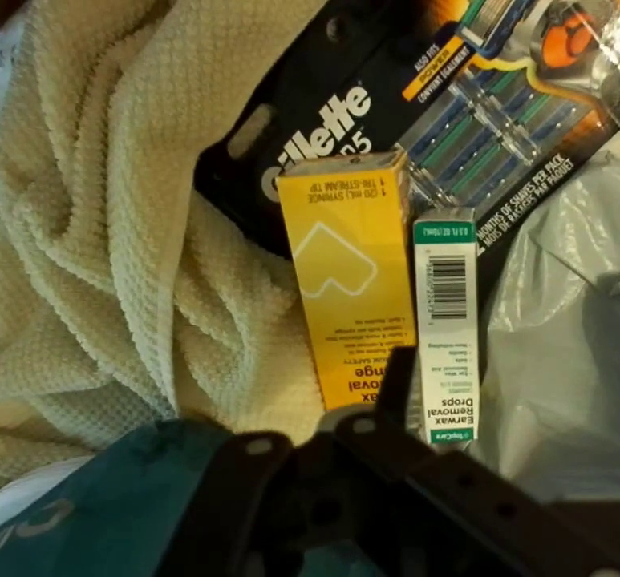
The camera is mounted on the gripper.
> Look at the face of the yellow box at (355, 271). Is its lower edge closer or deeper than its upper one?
Deeper.
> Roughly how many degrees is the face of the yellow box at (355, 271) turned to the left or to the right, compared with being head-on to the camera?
12° to the left.
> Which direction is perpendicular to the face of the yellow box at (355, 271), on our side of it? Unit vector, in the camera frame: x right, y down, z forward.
(-0.26, 0.37, -0.89)
